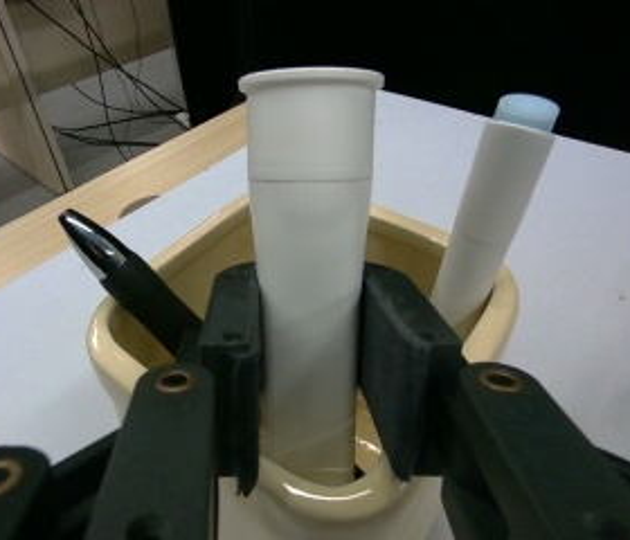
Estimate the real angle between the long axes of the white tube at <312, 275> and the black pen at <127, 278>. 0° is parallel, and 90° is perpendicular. 38 degrees
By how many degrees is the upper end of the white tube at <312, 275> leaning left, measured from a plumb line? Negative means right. -2
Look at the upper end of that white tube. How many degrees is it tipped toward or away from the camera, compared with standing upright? 29 degrees away from the camera
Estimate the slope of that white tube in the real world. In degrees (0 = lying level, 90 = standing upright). 61 degrees
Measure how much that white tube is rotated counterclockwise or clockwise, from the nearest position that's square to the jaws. 0 degrees
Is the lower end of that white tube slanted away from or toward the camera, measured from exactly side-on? Away from the camera
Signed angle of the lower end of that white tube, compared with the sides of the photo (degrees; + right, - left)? -1
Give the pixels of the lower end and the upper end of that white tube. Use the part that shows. <307, 483> and <315, 69>
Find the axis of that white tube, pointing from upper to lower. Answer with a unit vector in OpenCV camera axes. [-0.02, 0.97, 0.22]
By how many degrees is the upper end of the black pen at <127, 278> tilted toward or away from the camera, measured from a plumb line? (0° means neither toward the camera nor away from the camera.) 25 degrees away from the camera
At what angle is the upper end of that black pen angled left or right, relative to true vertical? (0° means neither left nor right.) 26 degrees left
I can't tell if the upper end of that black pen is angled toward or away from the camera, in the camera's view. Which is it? Toward the camera
